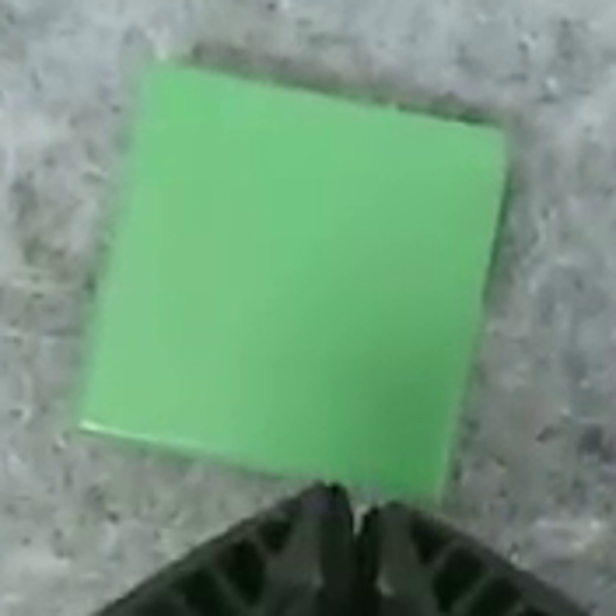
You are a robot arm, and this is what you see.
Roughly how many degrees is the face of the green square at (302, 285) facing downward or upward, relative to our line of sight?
Upward by 2°.
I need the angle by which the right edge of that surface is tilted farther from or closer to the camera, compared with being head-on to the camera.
Farther from the camera by 2°.
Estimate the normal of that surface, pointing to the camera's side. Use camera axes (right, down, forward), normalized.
x=0.04, y=-0.03, z=-1.00
